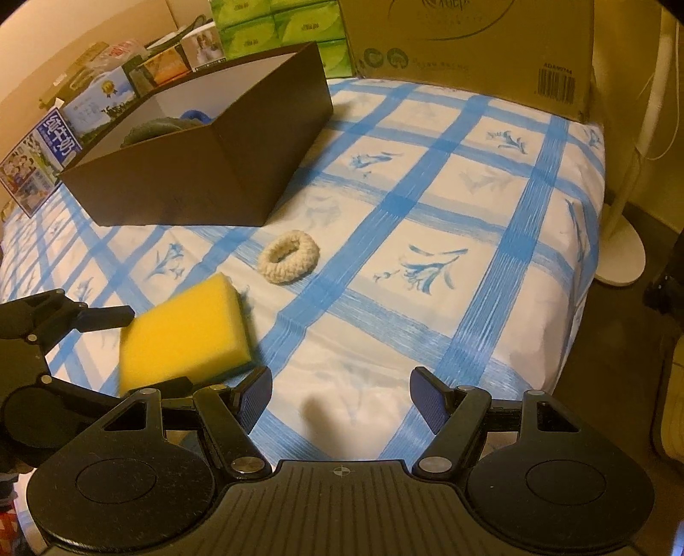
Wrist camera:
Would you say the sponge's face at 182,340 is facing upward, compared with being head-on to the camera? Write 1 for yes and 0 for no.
1
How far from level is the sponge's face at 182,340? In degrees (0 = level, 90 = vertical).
2 degrees
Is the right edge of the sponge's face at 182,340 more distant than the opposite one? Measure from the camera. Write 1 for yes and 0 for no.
0
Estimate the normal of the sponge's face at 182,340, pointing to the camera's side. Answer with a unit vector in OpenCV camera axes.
[-0.17, -0.56, -0.81]
